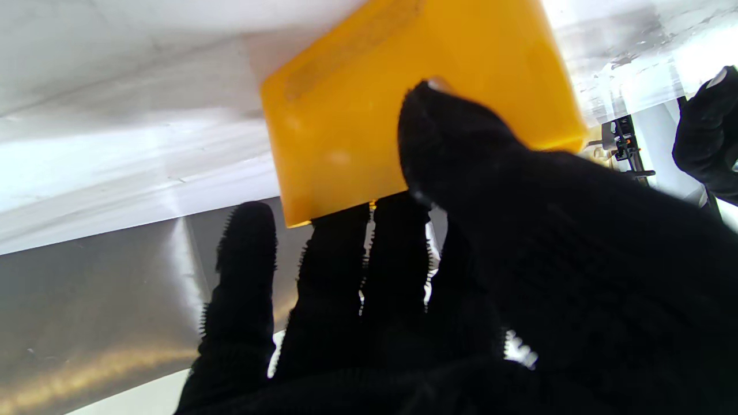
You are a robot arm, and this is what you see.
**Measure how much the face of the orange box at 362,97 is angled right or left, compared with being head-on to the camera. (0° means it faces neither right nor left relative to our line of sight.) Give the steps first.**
Normal (right, down, forward): x=-0.52, y=0.07, z=-0.85
Result: 33° left

